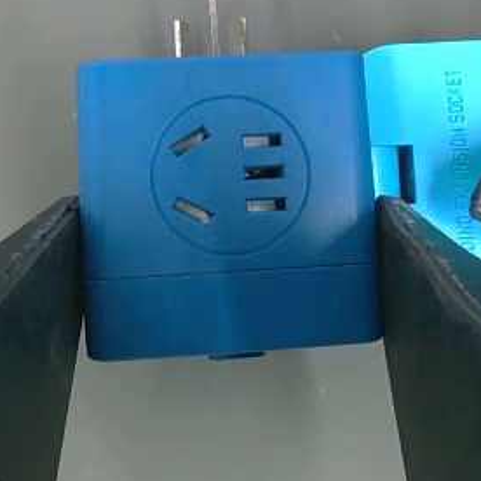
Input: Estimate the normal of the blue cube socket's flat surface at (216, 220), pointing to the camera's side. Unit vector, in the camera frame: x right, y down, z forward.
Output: x=0.07, y=0.01, z=-1.00
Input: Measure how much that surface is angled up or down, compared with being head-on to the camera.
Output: up by 1 degree
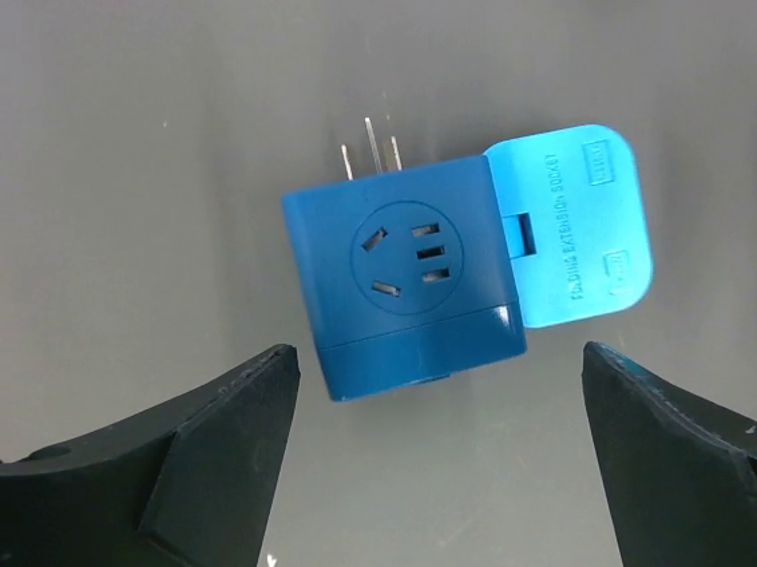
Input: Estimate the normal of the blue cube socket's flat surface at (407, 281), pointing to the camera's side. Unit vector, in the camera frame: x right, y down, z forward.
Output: x=0.02, y=0.02, z=-1.00
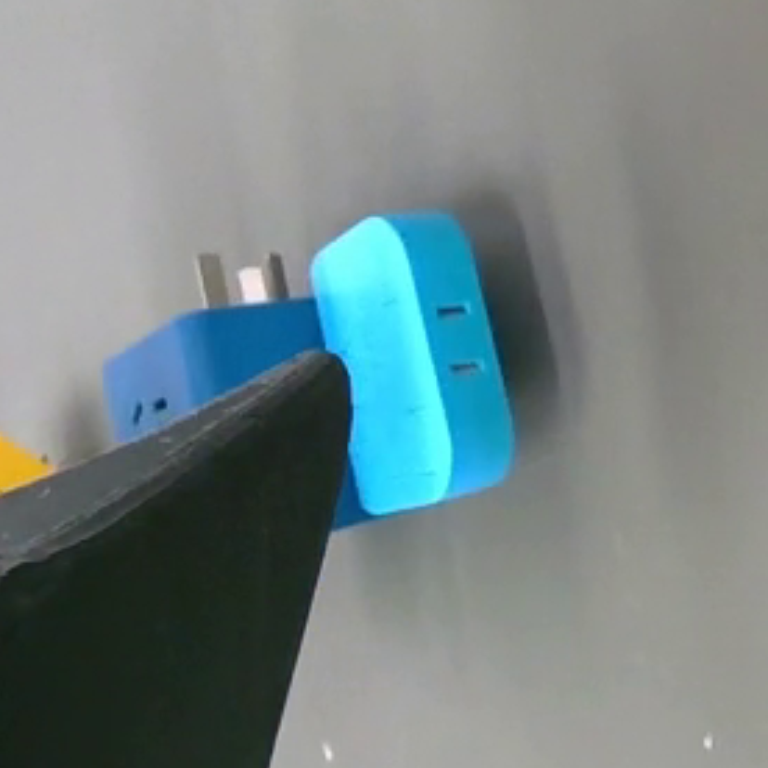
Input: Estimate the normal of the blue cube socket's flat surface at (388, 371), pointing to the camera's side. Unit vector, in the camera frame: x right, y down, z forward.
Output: x=-0.82, y=0.14, z=-0.55
